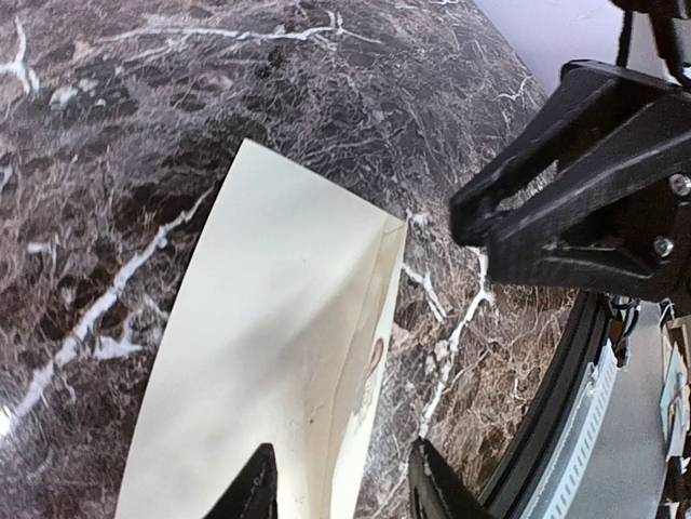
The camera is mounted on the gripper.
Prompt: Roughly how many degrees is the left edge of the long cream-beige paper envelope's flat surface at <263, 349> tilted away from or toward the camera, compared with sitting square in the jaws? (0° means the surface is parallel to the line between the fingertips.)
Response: 30 degrees toward

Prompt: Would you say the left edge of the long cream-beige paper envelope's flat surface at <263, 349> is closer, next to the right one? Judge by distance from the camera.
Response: yes

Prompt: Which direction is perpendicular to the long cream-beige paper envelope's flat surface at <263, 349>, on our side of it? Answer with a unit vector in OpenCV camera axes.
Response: x=0.51, y=-0.28, z=-0.81

